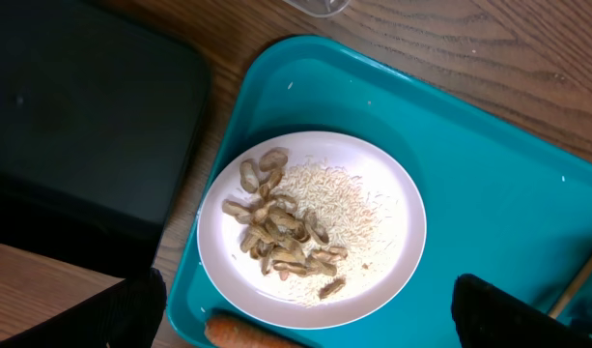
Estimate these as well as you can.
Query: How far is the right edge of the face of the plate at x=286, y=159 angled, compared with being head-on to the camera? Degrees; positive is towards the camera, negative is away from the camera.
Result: 0
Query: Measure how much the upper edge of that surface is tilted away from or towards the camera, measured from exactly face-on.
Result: towards by 18°
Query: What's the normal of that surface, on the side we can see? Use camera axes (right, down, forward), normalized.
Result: x=0.03, y=0.35, z=-0.94
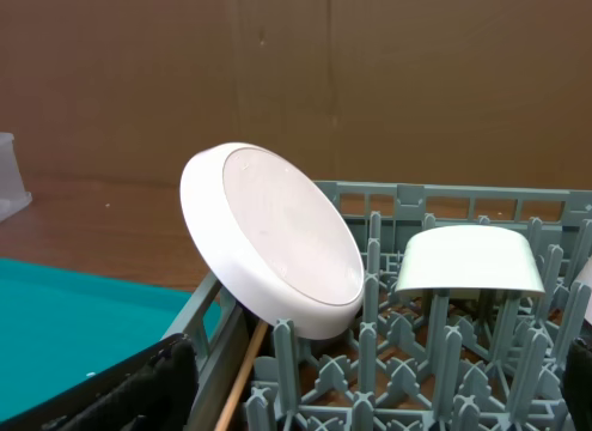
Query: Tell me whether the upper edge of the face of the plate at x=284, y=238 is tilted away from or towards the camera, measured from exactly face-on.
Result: away
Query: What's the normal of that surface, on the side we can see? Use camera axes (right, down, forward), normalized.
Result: x=0.69, y=-0.56, z=-0.47
